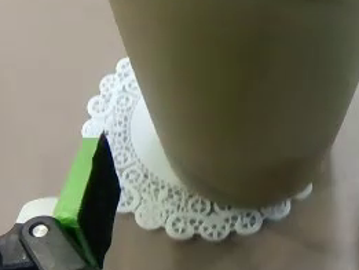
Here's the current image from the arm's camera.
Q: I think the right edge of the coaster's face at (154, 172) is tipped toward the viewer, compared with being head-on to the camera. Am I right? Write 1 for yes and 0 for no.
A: 1
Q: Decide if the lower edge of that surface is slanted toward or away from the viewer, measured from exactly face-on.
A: Toward the viewer.
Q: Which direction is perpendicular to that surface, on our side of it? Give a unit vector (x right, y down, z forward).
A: x=-0.11, y=-0.51, z=-0.85
